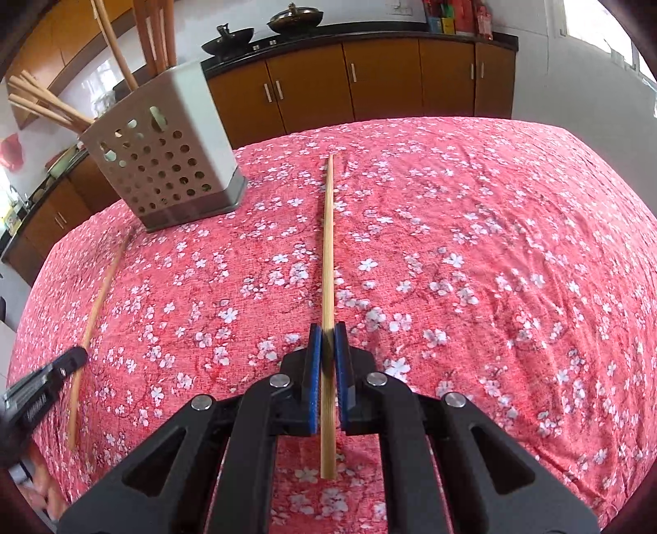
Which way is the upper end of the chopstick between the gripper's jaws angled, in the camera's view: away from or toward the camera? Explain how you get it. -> Ends: upper 329,154; lower 327,478
Axis, lower to upper (right, down, forward): (0.00, -0.76, 0.65)
Result: away from the camera
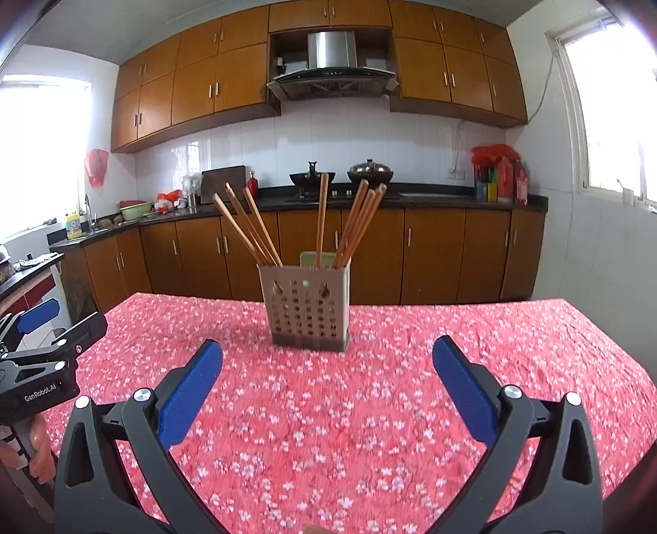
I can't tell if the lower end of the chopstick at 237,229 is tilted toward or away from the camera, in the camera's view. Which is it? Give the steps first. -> Ends: lower 262,263; upper 213,194
Axis, upper to lower (right, down, forward): (0.43, 0.74, 0.52)
Result: away from the camera
